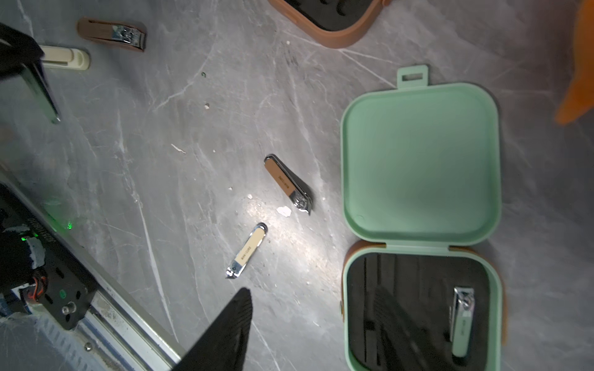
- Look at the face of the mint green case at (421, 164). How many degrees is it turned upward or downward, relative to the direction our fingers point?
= 22° upward
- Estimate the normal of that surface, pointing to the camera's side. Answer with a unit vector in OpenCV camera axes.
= (-0.24, 0.09, -0.97)
